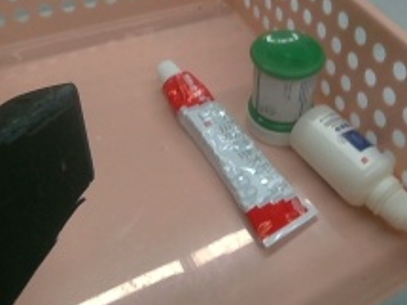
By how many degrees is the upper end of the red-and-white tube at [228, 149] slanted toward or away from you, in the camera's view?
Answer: 28 deg away.
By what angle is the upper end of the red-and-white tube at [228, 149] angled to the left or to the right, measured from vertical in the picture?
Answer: 37 deg left.
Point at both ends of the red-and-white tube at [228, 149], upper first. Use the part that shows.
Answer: [163, 62] and [294, 234]
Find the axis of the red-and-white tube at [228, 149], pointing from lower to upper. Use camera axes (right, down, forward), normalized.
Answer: x=-0.52, y=-0.72, z=0.46
